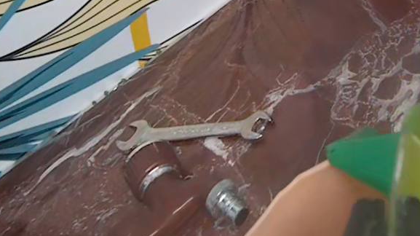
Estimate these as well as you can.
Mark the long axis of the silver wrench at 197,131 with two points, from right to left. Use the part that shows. 271,126 and 115,137
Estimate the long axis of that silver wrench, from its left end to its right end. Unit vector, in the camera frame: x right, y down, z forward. [0.83, -0.02, -0.55]
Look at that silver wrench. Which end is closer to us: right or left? the right end
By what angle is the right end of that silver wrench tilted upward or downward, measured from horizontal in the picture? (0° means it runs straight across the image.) 4° upward
